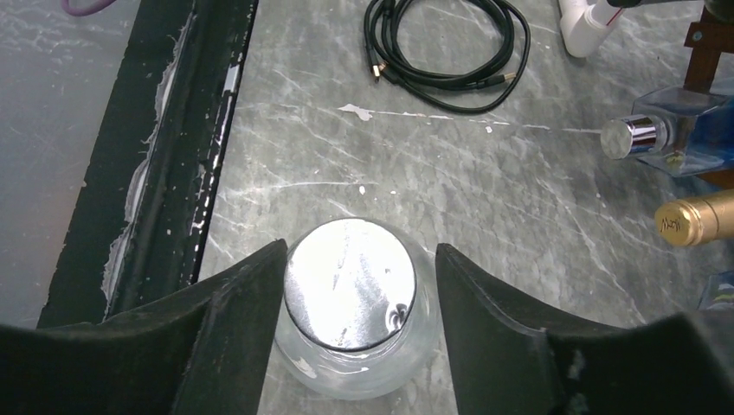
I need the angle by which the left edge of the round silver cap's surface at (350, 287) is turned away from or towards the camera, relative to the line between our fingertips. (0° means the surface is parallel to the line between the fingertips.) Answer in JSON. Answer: {"direction": "none", "degrees": 0}
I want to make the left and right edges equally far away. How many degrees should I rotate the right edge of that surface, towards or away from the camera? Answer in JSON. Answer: {"turn": "away", "degrees": 4}
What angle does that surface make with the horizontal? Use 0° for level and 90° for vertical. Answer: 3°
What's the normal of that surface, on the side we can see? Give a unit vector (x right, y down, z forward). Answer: (-0.02, -0.30, -0.95)
